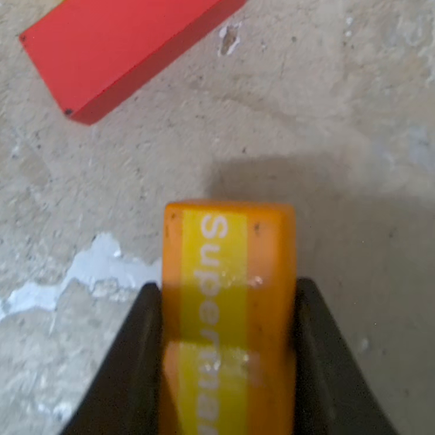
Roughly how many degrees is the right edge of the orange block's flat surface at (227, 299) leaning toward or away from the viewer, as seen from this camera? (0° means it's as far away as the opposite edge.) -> 13 degrees toward the viewer
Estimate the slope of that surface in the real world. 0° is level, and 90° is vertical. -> 9 degrees
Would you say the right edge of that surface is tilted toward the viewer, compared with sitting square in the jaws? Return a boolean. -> true
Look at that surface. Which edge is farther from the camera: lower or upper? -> the lower edge
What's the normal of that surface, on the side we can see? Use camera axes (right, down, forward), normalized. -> (-0.22, 0.21, -0.95)
